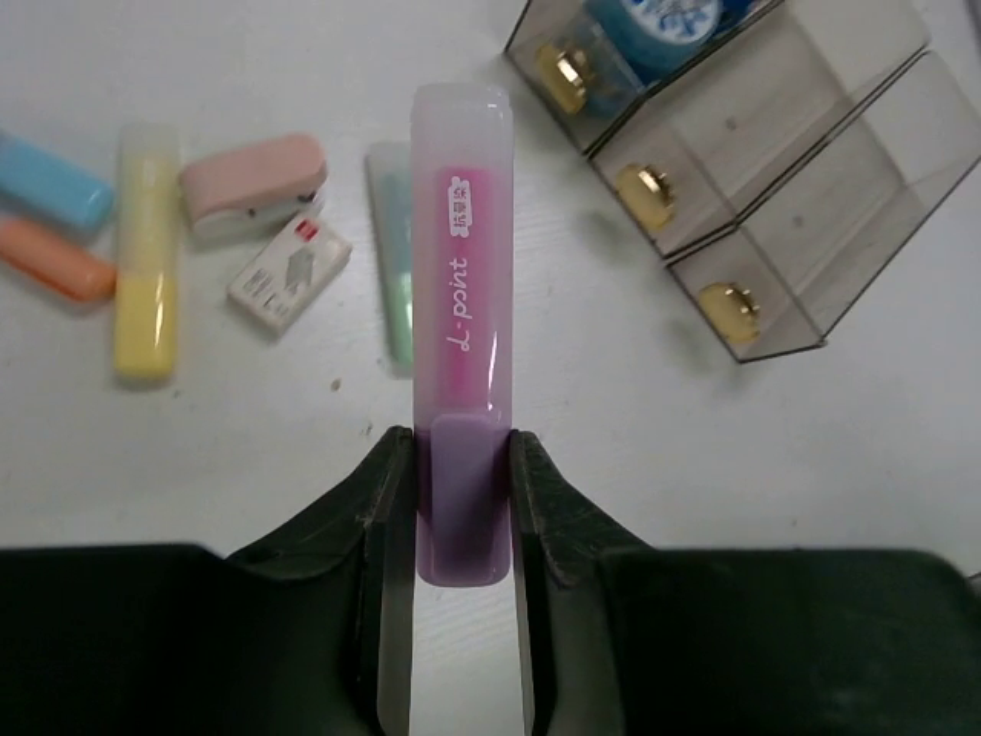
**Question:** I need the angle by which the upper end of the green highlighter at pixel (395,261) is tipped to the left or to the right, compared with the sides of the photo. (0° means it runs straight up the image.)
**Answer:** Left by 4°.

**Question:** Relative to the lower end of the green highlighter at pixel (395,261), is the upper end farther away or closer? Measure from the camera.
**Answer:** Farther away.

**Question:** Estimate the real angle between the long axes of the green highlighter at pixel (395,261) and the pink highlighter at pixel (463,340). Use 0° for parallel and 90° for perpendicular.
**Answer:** 11°.

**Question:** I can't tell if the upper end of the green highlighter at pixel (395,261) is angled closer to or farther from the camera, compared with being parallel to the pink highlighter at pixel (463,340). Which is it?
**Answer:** Farther.

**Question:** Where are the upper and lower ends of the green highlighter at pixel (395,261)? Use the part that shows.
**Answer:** (387,143) and (403,372)

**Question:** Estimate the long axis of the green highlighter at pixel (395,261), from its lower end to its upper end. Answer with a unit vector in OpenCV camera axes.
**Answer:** [-0.09, -0.99, 0.15]

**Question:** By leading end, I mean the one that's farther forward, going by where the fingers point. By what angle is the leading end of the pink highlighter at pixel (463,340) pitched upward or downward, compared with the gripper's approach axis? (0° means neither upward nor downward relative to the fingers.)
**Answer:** Up by 41°.

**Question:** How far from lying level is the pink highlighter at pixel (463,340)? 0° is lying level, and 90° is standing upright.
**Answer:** 10°.

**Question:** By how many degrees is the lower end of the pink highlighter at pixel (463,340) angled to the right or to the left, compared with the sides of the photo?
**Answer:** 0°.

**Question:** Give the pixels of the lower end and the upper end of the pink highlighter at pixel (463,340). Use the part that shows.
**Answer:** (463,586) and (464,84)

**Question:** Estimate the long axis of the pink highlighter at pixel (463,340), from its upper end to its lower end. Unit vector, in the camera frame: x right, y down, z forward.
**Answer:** [0.00, 1.00, 0.02]

